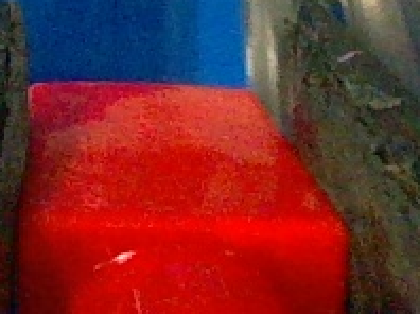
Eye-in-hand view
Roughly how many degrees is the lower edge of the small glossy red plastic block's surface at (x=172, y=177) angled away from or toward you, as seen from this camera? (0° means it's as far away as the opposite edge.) Toward by 61 deg
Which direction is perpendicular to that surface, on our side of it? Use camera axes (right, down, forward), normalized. [0.07, -0.88, -0.47]
